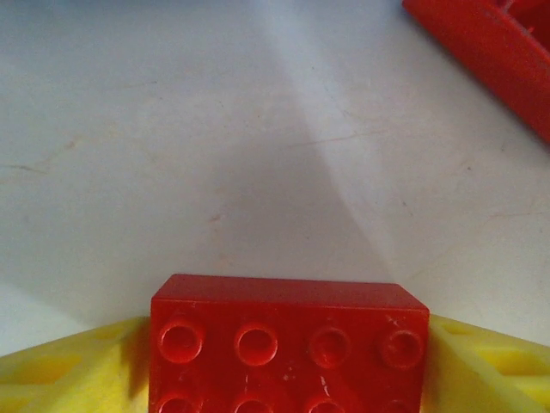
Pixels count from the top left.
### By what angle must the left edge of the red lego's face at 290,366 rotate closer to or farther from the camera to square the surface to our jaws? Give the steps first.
Normal (right, down, forward): x=0.03, y=0.04, z=-1.00
Line between the fingertips: x=1.00, y=-0.02, z=-0.02
Result: turn it 3° farther from the camera

